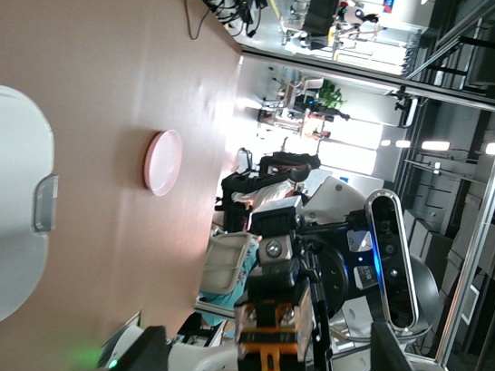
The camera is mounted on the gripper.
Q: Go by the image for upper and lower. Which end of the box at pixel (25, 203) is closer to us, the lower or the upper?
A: the upper end
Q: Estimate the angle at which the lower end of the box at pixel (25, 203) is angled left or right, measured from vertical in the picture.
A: 1 deg left
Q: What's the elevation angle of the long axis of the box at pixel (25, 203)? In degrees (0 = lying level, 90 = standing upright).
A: 1 deg
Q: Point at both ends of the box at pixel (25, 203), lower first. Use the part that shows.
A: (23, 317) and (26, 89)
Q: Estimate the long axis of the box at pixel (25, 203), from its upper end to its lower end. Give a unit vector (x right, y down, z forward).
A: x=-0.18, y=0.95, z=0.25
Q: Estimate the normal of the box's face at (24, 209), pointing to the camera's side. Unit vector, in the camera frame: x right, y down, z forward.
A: x=0.95, y=0.23, z=-0.22
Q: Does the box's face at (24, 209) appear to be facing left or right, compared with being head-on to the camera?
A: right
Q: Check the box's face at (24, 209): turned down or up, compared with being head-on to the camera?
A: down
